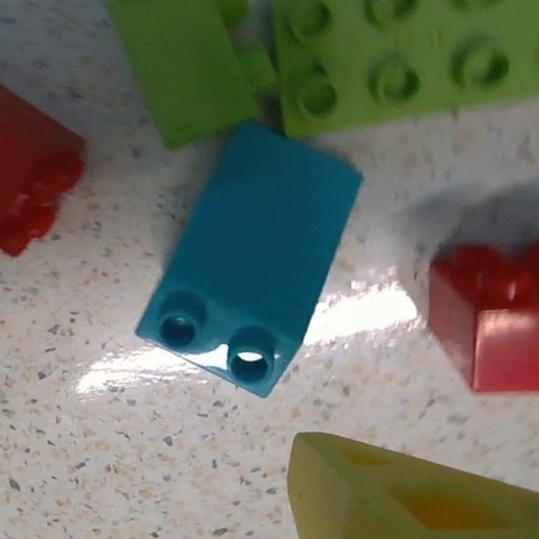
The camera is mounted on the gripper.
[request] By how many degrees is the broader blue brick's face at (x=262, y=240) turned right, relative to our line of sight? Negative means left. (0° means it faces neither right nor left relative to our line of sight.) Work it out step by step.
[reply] Normal (right, down, forward): x=0.33, y=-0.31, z=-0.89
Result: 19
